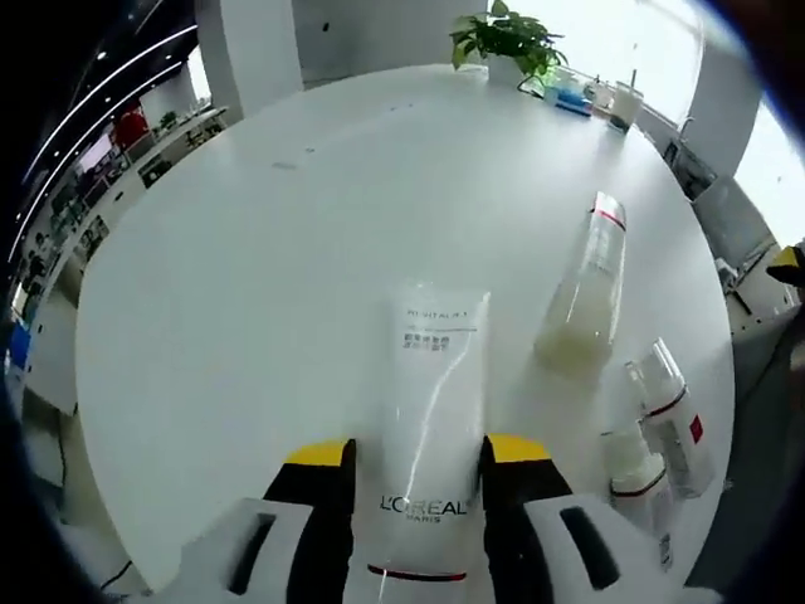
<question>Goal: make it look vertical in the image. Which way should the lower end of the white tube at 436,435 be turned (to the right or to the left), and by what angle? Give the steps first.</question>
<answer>Ends: lower 418,578; upper 446,287
Result: turn it to the right by 6°</answer>
